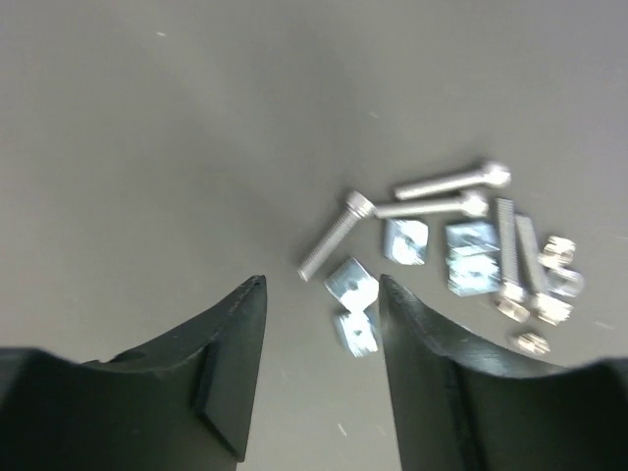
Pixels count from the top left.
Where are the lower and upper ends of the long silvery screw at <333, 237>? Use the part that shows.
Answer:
<300, 277> and <366, 198>
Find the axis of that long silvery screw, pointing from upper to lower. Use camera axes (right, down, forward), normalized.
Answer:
(-0.63, 0.76, 0.15)
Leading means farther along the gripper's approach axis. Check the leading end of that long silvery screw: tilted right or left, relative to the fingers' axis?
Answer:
Right
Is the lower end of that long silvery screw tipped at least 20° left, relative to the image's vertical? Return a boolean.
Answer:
True
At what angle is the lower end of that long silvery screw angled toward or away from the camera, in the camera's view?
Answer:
7° away
